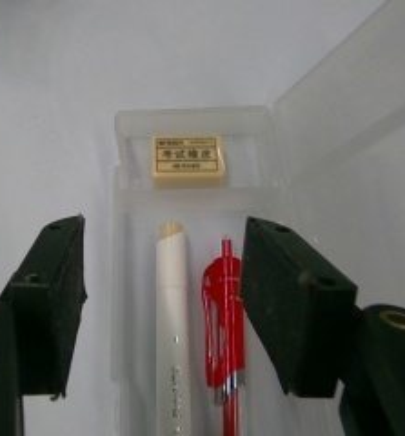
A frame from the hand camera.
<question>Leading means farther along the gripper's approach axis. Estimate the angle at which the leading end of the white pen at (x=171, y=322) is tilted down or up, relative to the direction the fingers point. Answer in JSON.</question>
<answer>{"direction": "up", "degrees": 53}</answer>
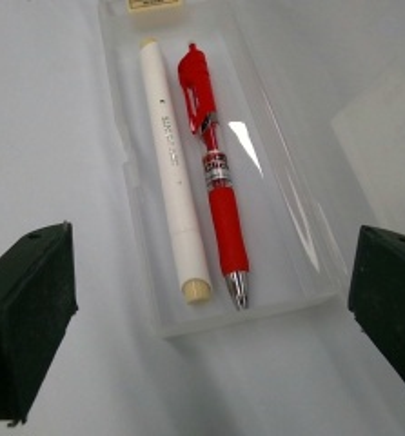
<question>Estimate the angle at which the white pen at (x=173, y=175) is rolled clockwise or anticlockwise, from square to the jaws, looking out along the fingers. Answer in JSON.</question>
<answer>{"direction": "anticlockwise", "degrees": 14}</answer>
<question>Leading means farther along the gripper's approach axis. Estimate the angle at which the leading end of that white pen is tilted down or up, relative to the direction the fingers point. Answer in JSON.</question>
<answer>{"direction": "up", "degrees": 46}</answer>
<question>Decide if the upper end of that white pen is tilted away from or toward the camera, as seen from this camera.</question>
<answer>Away</answer>
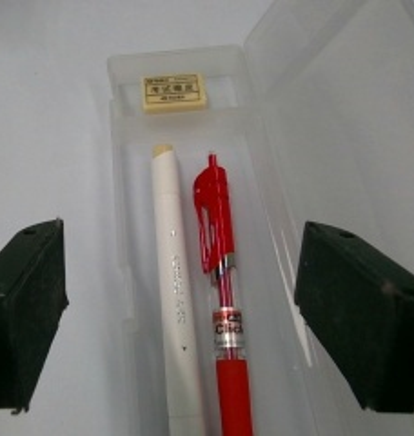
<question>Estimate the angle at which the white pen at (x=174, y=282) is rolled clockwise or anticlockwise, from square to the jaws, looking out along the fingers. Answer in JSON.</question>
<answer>{"direction": "anticlockwise", "degrees": 4}</answer>
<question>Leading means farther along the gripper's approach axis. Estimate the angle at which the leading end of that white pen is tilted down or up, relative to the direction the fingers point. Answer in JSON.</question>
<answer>{"direction": "up", "degrees": 47}</answer>
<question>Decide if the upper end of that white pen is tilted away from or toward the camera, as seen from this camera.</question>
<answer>Away</answer>
